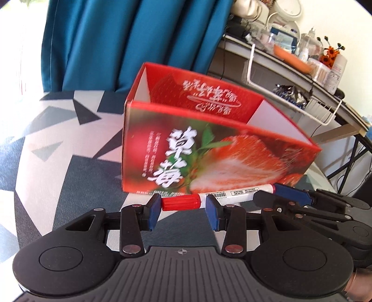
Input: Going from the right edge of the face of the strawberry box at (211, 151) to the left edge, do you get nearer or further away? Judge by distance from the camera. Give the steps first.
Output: Normal (right, down, forward): x=0.14, y=0.60, z=-0.79
Result: nearer
